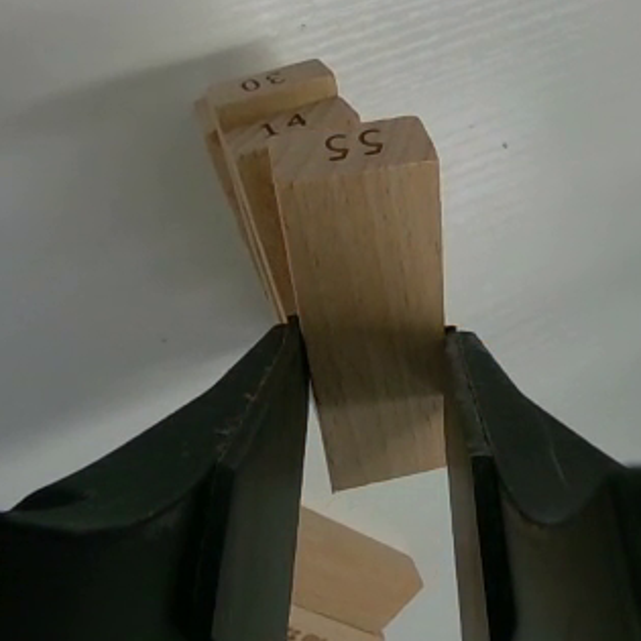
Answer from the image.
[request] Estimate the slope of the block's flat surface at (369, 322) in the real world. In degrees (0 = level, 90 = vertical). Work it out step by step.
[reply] Normal (right, down, forward): [0.06, 0.61, -0.79]
Up: [0.25, 0.49, -0.83]
Result: 13 degrees
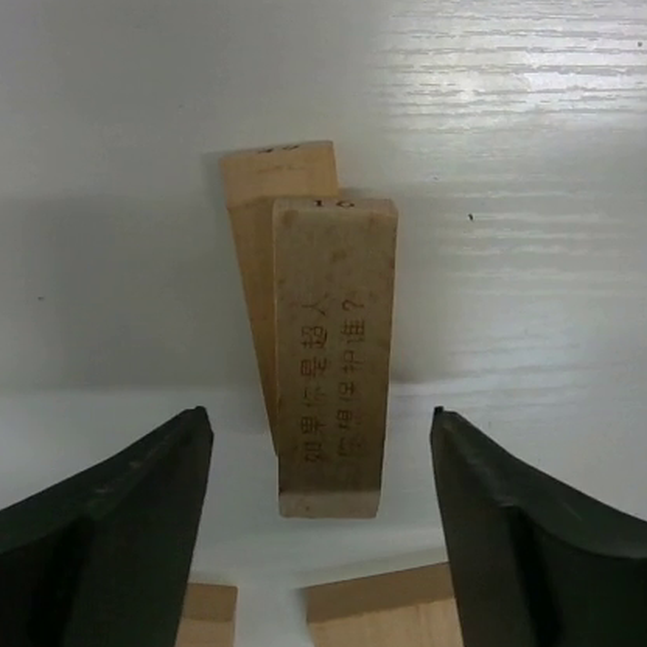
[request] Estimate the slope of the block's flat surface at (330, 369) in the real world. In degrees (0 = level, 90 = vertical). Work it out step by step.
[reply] Normal (right, down, forward): [-0.05, 0.36, -0.93]
Up: [-0.01, 0.36, -0.93]
Result: 2 degrees
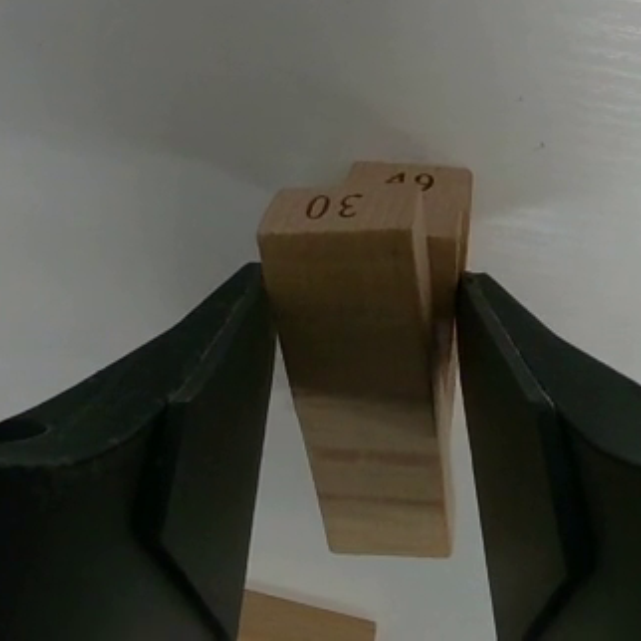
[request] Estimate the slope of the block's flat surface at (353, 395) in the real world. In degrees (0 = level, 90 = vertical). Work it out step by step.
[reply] Normal (right, down, forward): [-0.15, 0.63, -0.76]
Up: [-0.19, 0.61, -0.77]
Result: 3 degrees
